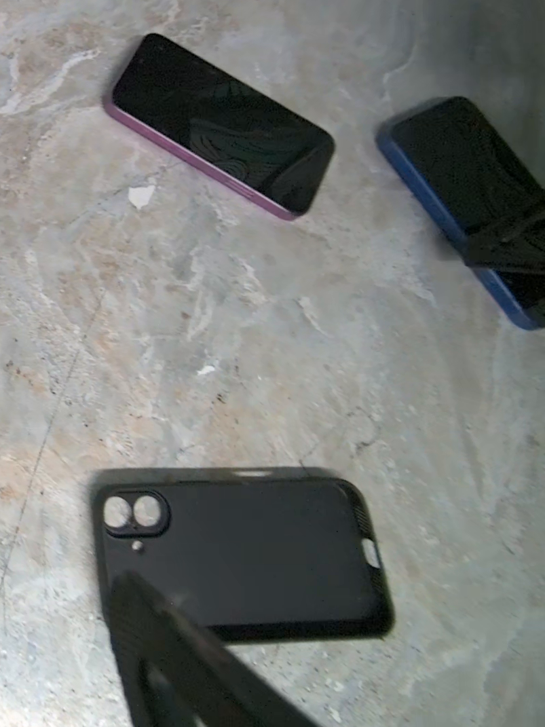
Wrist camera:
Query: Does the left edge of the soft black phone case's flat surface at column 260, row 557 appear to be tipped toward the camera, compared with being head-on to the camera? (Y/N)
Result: Y
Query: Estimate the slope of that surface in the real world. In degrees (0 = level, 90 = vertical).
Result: 1 degree
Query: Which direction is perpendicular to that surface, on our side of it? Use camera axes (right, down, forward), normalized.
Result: (0.65, -0.21, -0.73)
